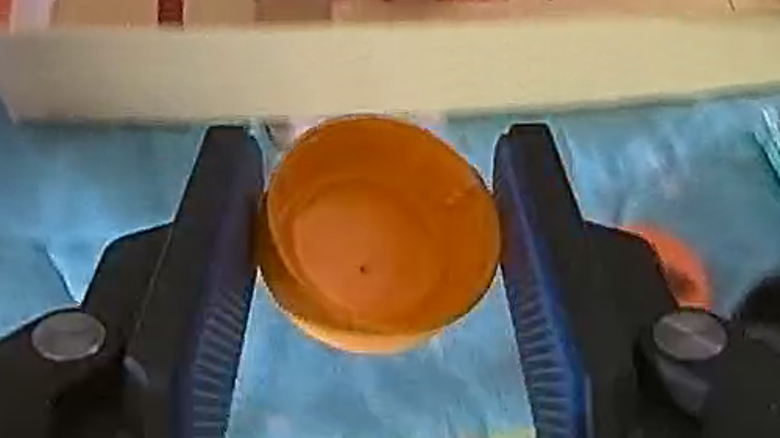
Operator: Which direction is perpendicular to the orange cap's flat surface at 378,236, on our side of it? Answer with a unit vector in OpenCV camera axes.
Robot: x=0.19, y=-0.32, z=-0.93
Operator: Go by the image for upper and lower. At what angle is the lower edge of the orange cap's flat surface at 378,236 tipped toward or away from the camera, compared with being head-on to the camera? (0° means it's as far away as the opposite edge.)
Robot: Toward by 18 deg.
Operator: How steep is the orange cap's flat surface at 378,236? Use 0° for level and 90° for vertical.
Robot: 11 deg.
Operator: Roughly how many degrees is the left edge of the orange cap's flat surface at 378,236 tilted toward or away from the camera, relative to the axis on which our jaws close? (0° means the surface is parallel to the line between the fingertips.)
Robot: Toward by 9 deg.
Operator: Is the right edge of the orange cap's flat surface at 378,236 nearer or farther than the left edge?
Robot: Farther.
